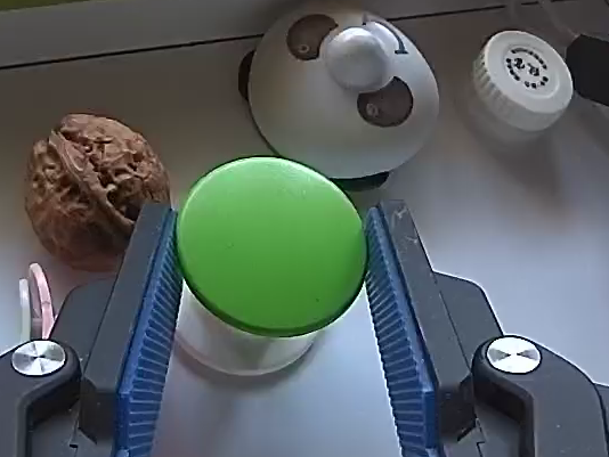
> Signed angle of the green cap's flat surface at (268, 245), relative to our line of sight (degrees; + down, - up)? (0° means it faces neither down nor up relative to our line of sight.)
-22
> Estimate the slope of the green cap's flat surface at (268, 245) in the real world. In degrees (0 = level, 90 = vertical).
5°.
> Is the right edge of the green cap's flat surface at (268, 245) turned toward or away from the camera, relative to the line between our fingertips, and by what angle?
7° away from the camera.
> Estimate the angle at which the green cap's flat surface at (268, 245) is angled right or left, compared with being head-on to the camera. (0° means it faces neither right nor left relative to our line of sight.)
8° right.
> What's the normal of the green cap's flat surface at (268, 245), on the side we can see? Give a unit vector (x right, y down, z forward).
[0.17, -0.39, -0.91]
